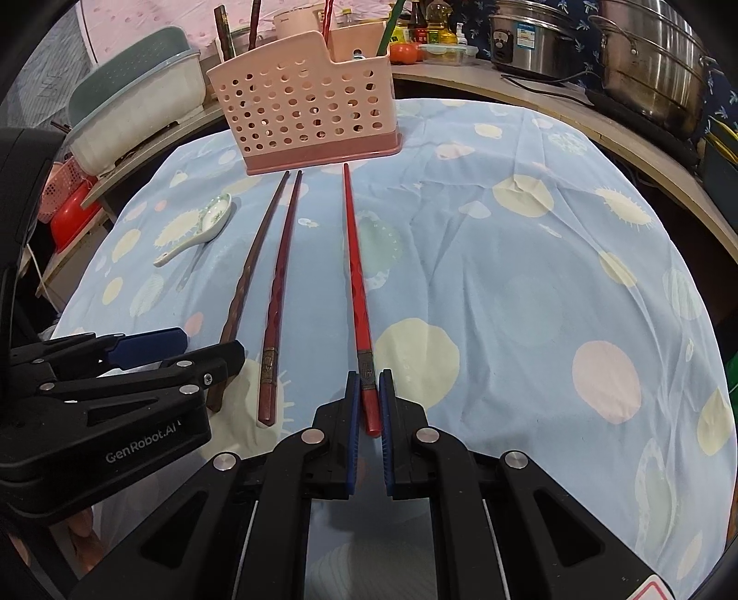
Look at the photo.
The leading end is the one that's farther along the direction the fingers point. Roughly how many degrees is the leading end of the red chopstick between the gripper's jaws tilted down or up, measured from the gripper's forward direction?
38° up.
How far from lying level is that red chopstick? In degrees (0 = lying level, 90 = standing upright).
2°.
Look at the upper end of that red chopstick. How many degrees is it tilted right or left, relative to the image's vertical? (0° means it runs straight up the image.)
6° left.
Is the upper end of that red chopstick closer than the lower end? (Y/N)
N
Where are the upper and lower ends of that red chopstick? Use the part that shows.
(x=345, y=163) and (x=374, y=437)
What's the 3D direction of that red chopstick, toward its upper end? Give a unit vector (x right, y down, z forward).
x=-0.10, y=-0.77, z=0.63
